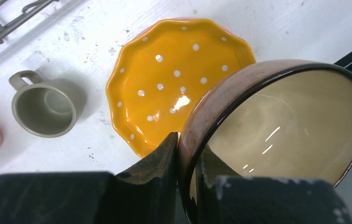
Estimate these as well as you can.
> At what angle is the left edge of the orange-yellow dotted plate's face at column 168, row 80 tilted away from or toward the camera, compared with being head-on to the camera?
0°.
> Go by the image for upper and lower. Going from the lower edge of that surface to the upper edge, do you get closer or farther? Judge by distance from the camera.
Closer.
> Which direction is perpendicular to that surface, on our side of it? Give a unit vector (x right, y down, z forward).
[0.03, 0.39, -0.92]
